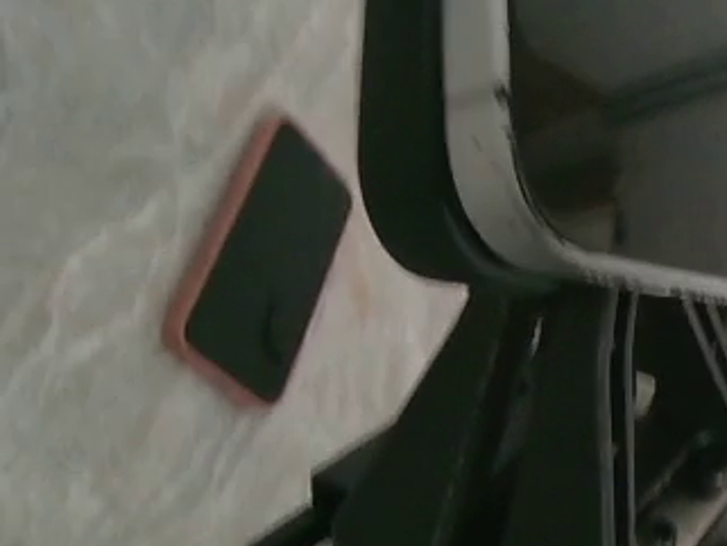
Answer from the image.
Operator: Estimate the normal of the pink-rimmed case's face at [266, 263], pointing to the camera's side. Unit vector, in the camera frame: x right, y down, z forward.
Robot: (0.82, -0.11, -0.57)
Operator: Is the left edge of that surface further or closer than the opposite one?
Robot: closer
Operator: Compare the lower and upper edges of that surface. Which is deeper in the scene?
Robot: upper
